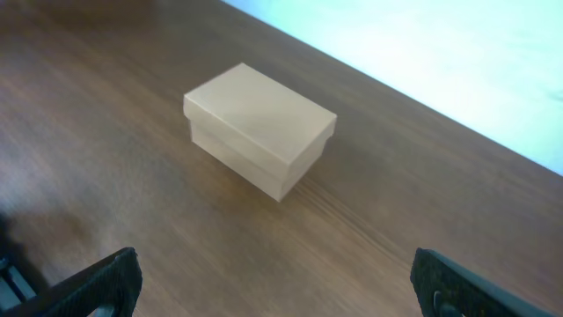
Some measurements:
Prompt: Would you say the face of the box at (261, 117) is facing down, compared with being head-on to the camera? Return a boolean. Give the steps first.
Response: Normal (right, down, forward): (0.16, -0.64, -0.75)
Result: False

